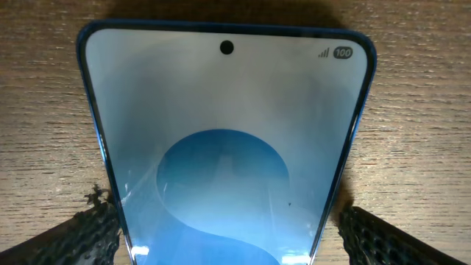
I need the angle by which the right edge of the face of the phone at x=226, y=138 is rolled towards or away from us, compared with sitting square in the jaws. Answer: 1 deg away from us.
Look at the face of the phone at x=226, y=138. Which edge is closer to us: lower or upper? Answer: The upper edge.
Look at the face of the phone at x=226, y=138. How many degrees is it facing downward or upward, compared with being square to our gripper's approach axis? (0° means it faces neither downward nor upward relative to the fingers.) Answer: 2 deg downward.
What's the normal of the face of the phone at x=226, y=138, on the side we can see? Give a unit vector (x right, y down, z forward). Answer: (0.02, 0.46, -0.89)
